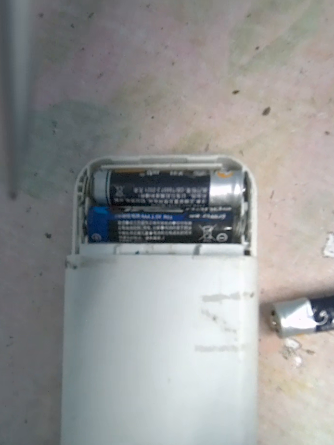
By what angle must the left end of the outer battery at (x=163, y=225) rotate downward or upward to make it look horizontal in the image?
turn it down by 1°
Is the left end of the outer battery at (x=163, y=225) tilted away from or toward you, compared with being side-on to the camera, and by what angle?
away by 3°
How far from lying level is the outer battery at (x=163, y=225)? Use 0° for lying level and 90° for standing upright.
4°
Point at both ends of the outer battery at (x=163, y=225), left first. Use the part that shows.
(x=86, y=224) and (x=241, y=227)
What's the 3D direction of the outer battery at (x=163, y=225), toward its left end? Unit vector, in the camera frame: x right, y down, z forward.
[-1.00, -0.02, 0.05]
